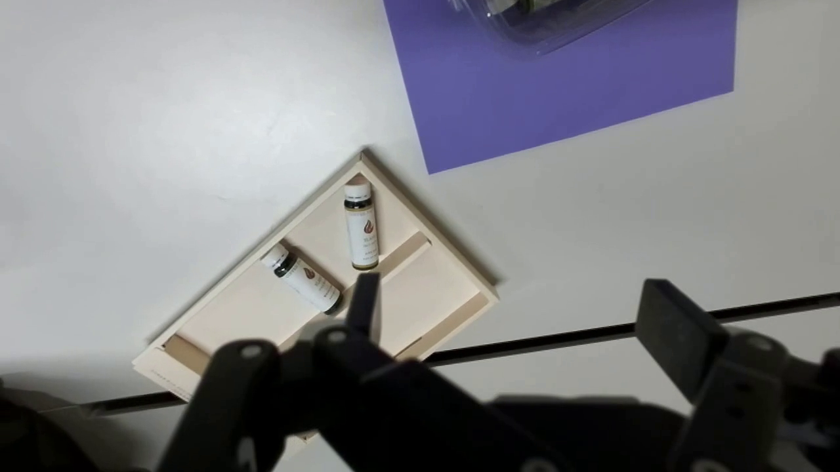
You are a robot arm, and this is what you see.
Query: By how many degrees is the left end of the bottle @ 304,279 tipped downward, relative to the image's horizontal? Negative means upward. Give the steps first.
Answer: Ends: left 268,250; right 339,308
Result: -39
